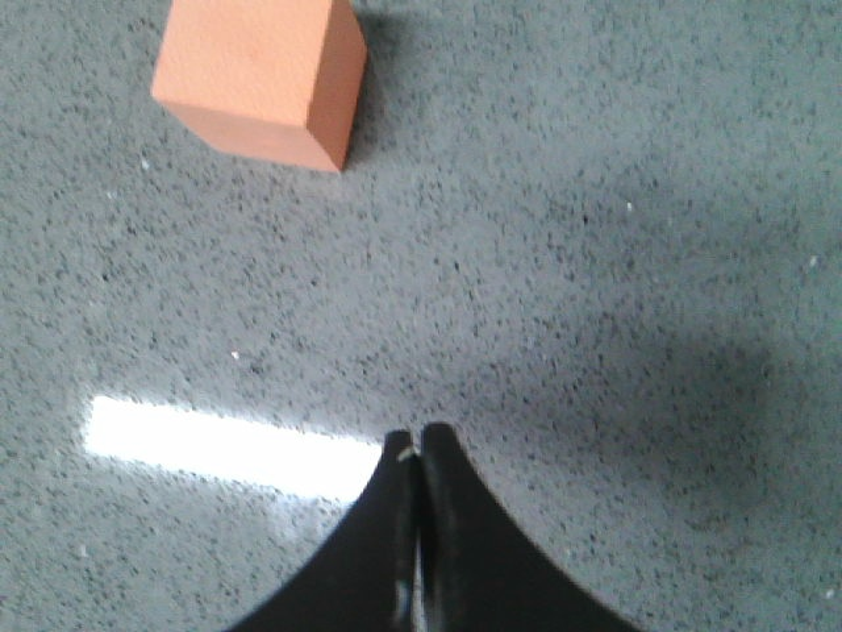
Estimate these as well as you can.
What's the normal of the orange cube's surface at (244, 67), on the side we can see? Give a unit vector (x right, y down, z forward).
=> (-0.07, -0.06, -1.00)
